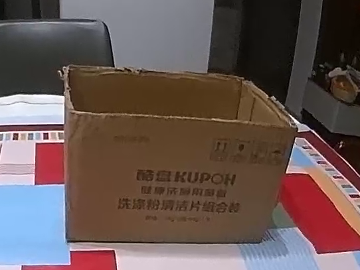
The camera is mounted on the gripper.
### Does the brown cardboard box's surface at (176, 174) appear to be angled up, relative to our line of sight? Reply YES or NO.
NO

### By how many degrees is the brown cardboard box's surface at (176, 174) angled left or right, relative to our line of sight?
right by 14 degrees

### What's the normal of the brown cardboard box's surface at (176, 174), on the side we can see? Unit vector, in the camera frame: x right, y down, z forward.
x=0.22, y=0.46, z=-0.86

